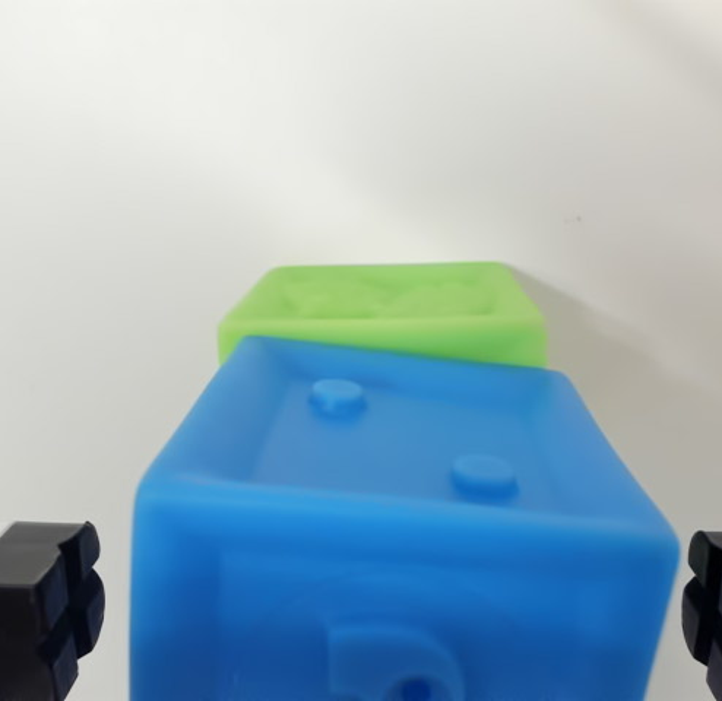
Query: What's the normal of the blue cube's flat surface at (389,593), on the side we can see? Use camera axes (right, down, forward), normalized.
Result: x=-0.03, y=0.28, z=-0.96
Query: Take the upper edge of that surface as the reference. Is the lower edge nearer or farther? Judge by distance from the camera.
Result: Farther
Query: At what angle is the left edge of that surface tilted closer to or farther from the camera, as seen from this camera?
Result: 0 degrees
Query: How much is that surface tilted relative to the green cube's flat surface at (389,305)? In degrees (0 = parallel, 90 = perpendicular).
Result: 88 degrees
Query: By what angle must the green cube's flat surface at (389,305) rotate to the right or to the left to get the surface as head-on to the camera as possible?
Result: Turn it to the right by 5 degrees
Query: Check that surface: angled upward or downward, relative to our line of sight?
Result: Upward
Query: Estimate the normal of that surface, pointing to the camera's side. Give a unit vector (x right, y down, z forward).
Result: x=-0.04, y=-0.95, z=-0.31
